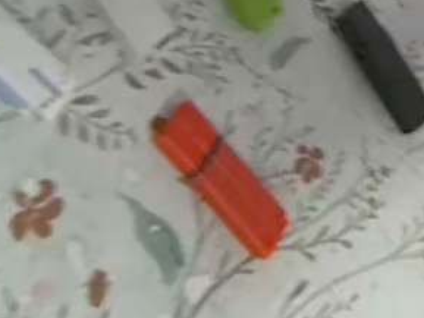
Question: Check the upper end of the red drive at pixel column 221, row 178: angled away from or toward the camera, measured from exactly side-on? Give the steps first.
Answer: Ends: upper column 162, row 111; lower column 280, row 245
Axis, lower to upper (right, down, forward): x=-0.66, y=-0.69, z=-0.28
Result: toward

